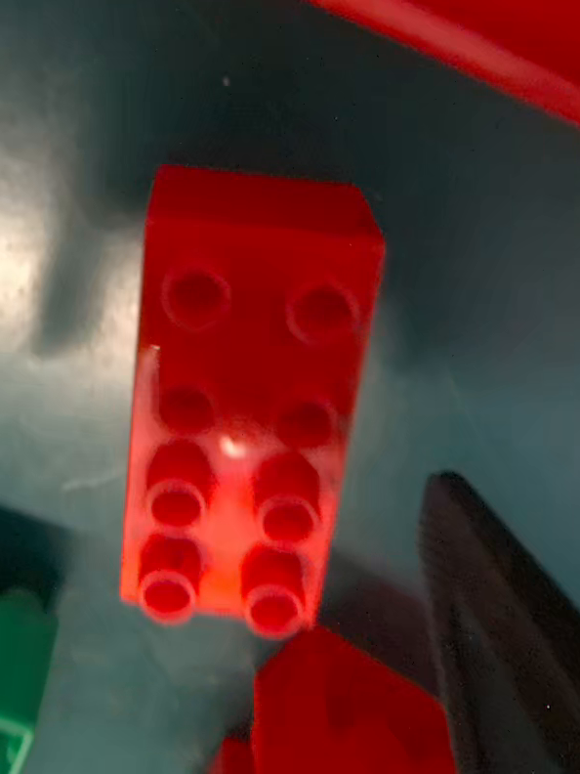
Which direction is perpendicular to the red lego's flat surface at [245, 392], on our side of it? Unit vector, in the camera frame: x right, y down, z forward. x=0.11, y=0.55, z=-0.83
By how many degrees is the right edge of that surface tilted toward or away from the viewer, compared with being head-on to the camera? 3° away from the viewer
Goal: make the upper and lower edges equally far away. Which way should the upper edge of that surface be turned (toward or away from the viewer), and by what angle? turn it 34° away from the viewer
